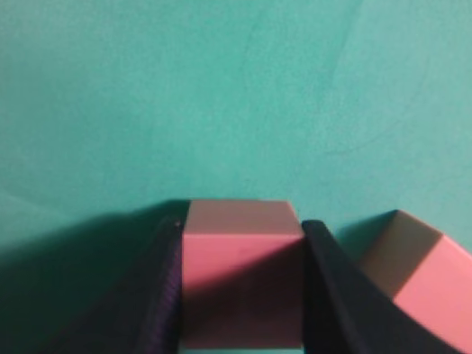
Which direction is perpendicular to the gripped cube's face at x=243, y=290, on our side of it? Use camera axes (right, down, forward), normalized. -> x=0.06, y=0.16, z=-0.99
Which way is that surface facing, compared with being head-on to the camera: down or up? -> down
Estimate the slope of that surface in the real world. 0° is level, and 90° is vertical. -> 1°
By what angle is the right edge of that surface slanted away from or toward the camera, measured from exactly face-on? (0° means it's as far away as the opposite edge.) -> away by 5°
